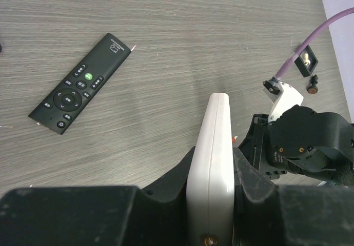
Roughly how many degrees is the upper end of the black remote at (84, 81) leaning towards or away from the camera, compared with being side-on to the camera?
17° away from the camera

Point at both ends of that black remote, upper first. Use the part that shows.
(120, 40) and (45, 126)

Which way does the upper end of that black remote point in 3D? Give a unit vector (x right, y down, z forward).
x=0.46, y=-0.82, z=0.34

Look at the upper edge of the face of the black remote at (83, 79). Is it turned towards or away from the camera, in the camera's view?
away from the camera

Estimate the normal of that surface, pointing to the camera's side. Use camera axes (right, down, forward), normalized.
x=0.45, y=-0.11, z=-0.89

